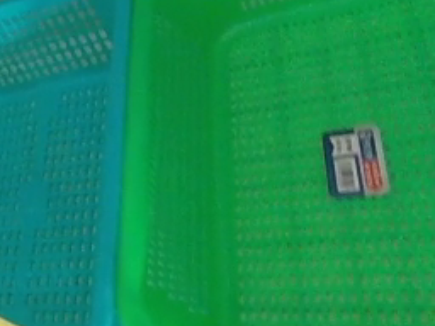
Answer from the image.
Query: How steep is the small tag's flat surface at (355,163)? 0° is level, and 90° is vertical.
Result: 2°
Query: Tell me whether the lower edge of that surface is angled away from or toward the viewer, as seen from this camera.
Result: Toward
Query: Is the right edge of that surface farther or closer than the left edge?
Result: Closer
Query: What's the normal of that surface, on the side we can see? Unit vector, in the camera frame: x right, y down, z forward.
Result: x=-0.31, y=-0.48, z=-0.82
